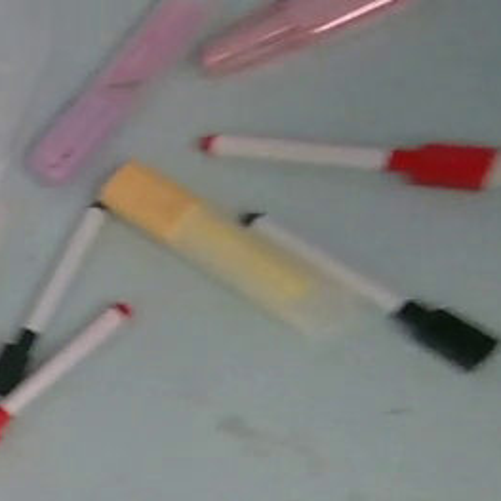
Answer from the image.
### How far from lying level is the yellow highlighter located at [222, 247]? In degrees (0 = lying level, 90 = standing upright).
4°

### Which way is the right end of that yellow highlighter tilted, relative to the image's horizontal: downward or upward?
downward

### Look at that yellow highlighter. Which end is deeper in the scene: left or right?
the left end

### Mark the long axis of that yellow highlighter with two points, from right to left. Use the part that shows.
[340, 324] and [112, 176]

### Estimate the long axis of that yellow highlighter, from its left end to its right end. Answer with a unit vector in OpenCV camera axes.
[0.78, 0.58, -0.24]

